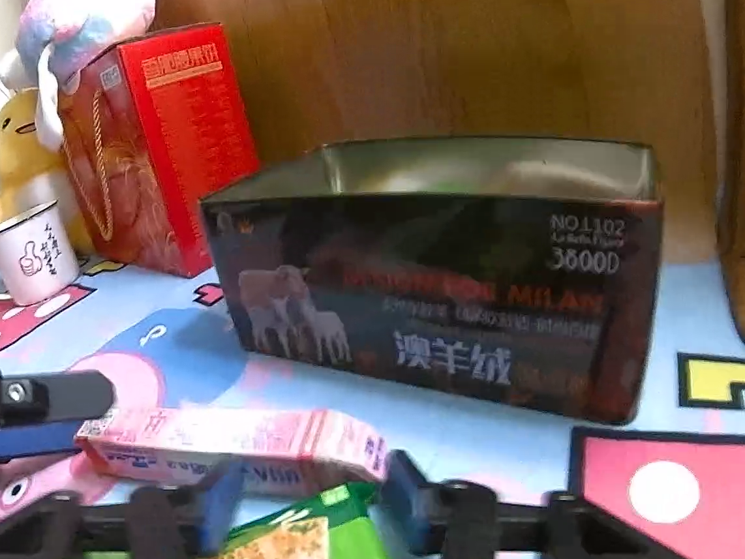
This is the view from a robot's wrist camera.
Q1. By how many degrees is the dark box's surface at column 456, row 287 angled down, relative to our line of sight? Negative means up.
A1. 27

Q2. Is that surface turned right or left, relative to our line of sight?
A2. Left

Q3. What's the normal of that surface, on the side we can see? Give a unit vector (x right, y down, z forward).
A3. x=-0.47, y=0.41, z=-0.78

